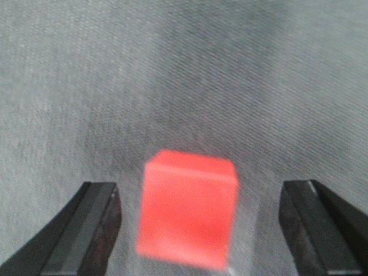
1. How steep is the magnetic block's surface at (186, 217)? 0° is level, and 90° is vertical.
3°.
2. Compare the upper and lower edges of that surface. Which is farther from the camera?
Lower.
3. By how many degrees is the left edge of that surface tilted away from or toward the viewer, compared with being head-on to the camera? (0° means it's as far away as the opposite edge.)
Away by 5°.
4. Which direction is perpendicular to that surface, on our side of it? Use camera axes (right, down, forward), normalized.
(-0.09, 0.09, -0.99)
